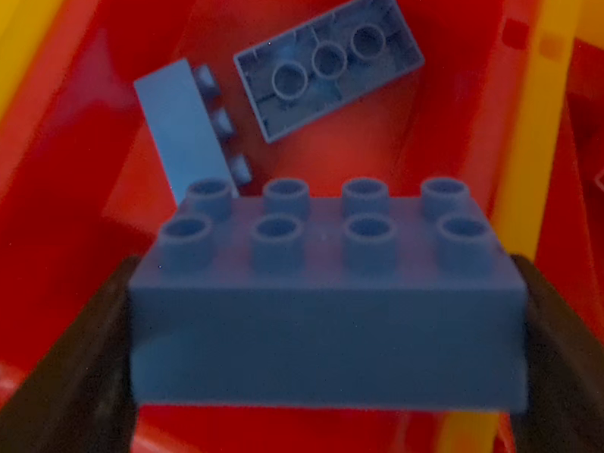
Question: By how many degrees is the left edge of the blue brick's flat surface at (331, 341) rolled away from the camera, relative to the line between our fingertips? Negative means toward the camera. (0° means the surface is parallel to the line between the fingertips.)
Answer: 2

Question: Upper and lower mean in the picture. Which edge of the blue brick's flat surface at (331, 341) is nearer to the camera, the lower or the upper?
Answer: upper

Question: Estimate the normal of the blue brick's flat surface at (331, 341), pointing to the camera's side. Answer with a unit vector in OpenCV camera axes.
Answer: x=-0.04, y=0.48, z=-0.88

